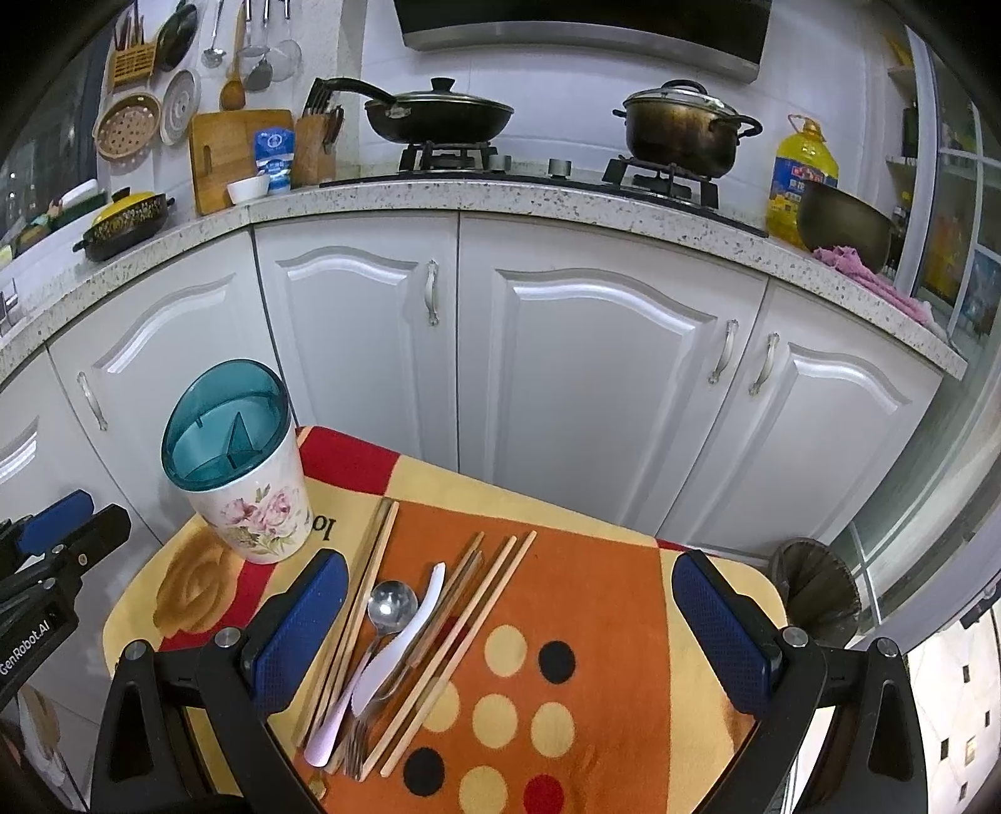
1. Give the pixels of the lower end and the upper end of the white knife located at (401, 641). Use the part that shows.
(349, 711) and (452, 568)
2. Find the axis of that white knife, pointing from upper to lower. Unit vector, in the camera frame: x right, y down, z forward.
x=-0.35, y=0.31, z=-0.89
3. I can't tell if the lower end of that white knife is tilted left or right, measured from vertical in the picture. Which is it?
left
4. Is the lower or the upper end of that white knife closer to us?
lower
